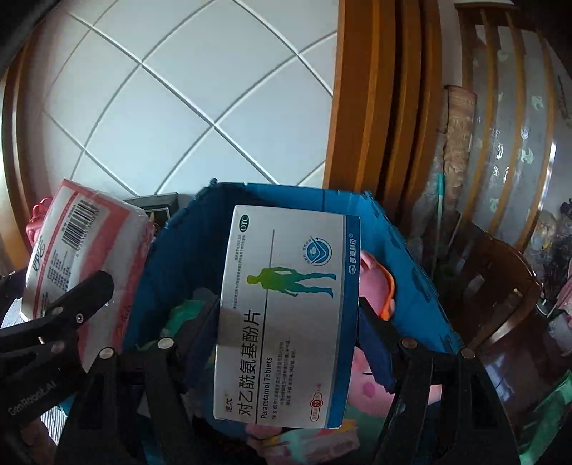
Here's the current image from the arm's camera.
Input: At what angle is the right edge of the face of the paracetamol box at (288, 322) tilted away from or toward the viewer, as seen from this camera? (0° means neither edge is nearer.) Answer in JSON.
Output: {"direction": "away", "degrees": 2}
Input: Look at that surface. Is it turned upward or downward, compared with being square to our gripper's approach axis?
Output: up
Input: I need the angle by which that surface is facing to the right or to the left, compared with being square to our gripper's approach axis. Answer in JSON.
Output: {"direction": "right", "degrees": 1}
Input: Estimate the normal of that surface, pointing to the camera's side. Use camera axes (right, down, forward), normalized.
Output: x=0.02, y=-0.34, z=-0.94
